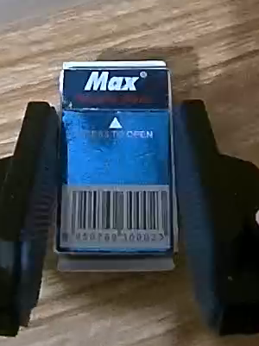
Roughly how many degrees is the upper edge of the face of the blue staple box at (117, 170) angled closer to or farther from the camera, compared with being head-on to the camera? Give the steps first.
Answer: Normal (right, down, forward): x=-0.01, y=-0.18, z=-0.98
Result: farther from the camera by 10°
